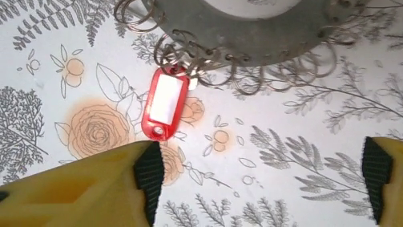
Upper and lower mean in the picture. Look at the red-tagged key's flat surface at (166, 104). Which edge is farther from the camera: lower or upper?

lower

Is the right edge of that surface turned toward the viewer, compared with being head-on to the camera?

yes

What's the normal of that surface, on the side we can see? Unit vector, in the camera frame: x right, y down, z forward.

(-0.18, 0.33, -0.93)

